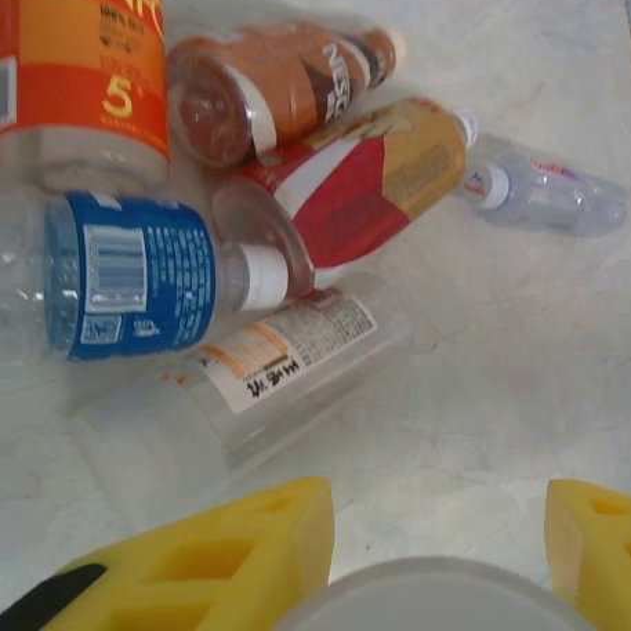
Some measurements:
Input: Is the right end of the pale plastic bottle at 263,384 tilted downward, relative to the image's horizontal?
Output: no
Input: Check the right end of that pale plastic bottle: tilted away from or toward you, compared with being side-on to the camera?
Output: away from me
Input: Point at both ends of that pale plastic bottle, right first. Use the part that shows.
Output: 398,301 and 102,484
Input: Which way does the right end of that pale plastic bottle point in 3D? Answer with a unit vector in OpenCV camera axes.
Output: [0.74, -0.42, 0.53]
